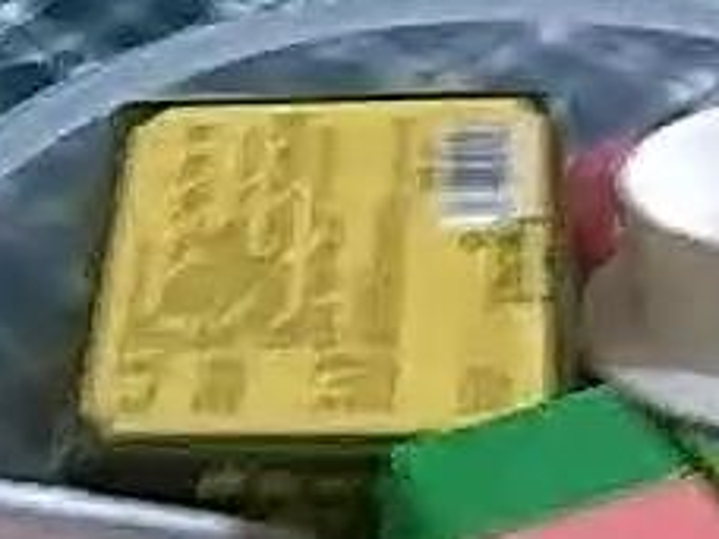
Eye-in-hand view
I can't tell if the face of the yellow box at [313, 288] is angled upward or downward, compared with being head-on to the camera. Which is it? up
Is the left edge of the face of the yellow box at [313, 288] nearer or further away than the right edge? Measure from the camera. further away
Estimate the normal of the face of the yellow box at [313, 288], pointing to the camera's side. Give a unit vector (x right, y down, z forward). [-0.10, -0.66, -0.75]
